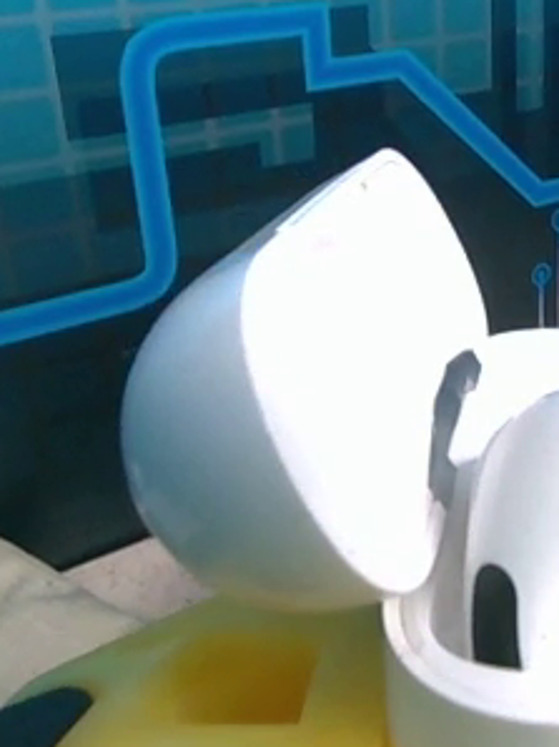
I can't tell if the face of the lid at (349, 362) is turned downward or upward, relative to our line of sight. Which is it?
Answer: Upward
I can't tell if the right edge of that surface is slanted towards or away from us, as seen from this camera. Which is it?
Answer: Away from us
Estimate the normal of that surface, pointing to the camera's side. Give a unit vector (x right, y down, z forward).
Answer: (0.82, -0.38, -0.43)
